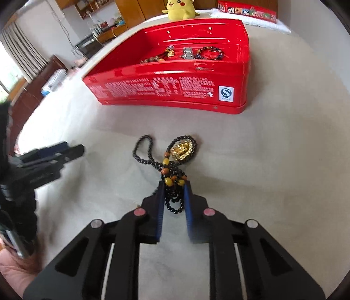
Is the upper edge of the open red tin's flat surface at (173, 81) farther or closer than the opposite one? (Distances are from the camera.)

closer

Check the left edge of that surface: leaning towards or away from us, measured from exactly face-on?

away

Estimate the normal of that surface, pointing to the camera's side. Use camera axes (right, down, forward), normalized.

(-0.33, 0.86, -0.39)

